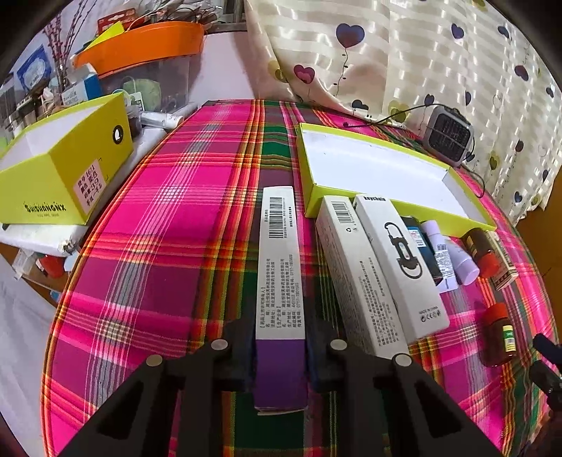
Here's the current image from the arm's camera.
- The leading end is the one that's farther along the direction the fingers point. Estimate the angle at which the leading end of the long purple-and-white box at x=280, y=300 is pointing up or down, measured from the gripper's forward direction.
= Up by 34°
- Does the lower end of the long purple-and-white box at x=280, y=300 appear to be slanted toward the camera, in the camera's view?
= Yep
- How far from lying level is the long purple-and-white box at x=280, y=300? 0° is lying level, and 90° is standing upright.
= 3°
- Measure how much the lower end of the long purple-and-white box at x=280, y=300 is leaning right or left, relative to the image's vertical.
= Right by 1°
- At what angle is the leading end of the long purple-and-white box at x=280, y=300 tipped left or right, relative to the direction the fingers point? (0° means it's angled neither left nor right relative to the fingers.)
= Left by 1°
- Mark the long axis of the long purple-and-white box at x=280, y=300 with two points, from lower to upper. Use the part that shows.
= x=282, y=413 and x=277, y=185
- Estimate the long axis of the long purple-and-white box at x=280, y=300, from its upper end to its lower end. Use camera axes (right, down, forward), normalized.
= x=0.02, y=0.69, z=-0.72
